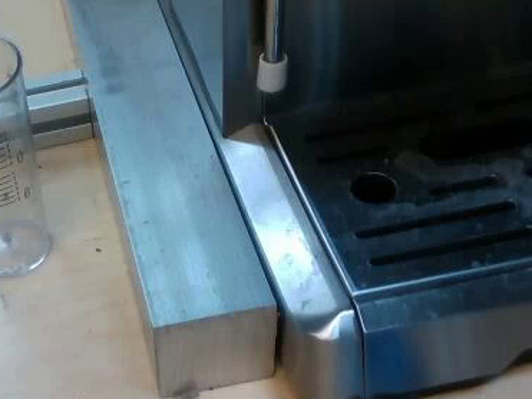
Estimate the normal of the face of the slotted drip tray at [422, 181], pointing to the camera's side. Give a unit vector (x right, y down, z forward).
(0.04, -0.72, -0.69)

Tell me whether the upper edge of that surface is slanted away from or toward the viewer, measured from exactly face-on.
away

